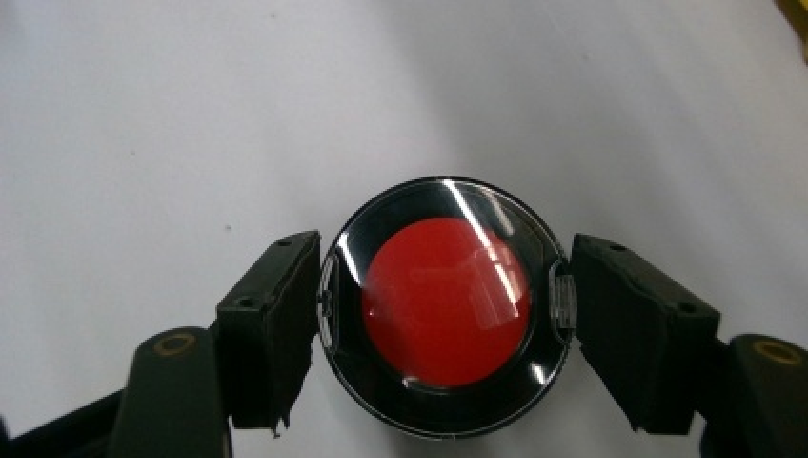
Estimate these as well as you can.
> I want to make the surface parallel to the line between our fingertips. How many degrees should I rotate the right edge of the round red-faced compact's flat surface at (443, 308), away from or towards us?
turn it away from us by 2 degrees
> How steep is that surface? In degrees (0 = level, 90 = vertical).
2 degrees
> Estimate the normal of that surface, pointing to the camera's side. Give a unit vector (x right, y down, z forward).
(-0.03, -0.16, -0.99)
